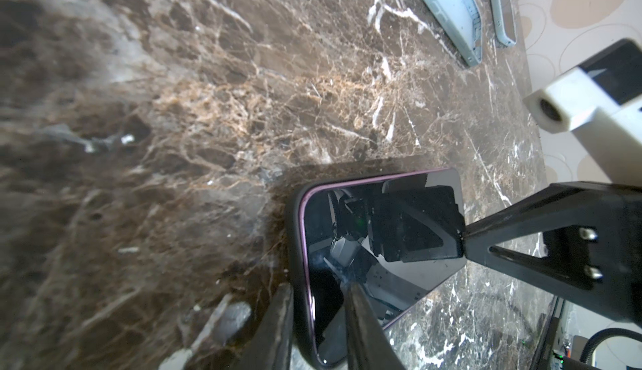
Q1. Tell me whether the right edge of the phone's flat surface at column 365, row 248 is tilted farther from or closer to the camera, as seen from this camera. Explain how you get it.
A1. Normal (right, down, forward): (0.60, -0.04, -0.80)
Result: Farther.

